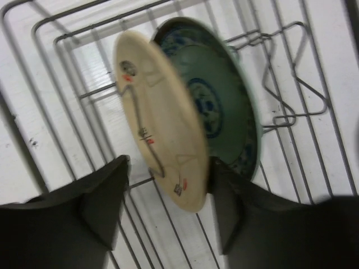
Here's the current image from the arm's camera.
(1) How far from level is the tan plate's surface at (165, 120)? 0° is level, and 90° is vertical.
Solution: 68 degrees
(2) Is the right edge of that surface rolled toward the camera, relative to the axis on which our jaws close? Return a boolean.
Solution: true
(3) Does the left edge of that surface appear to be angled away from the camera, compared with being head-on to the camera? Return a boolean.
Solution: true
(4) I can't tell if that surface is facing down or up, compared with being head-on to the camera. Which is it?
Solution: down
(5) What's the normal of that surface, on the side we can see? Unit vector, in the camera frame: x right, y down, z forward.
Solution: [-0.82, 0.36, -0.44]
